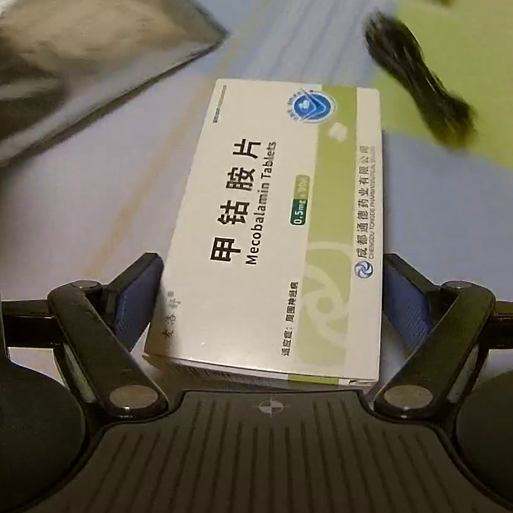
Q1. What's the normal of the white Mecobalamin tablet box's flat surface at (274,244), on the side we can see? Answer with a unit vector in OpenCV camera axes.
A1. (-0.03, -0.41, -0.91)

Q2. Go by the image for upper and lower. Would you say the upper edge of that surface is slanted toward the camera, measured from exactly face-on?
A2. No

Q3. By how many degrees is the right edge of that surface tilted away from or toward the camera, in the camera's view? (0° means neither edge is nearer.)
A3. 0 degrees

